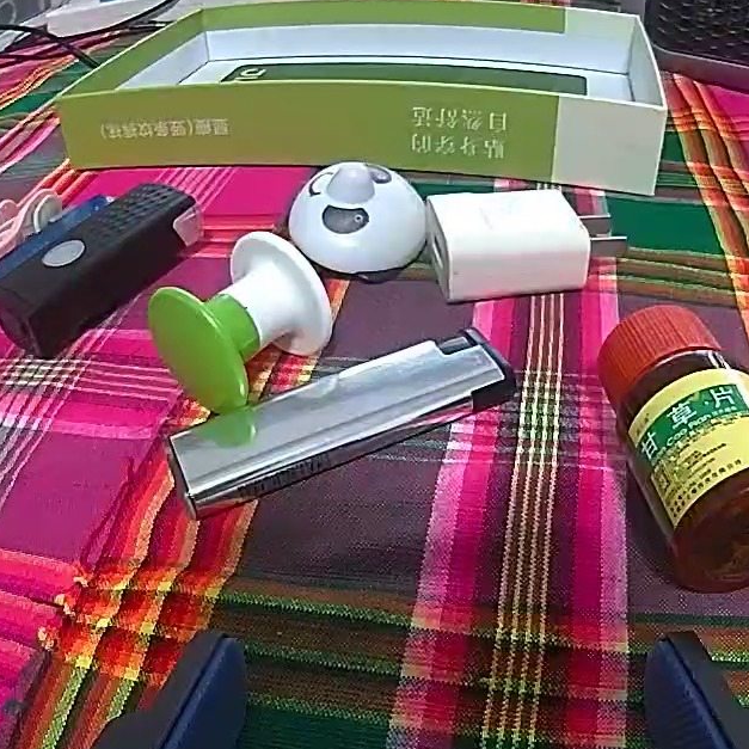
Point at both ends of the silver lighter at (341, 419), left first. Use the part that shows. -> (177, 487) and (506, 353)
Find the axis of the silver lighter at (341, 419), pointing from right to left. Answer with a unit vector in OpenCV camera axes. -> (-0.89, 0.34, -0.29)
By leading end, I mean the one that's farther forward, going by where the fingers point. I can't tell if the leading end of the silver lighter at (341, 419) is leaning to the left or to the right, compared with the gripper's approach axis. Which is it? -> right
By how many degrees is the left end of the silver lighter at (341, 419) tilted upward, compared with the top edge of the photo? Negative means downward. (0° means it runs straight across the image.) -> -22
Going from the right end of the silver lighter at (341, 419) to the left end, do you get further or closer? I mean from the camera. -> closer
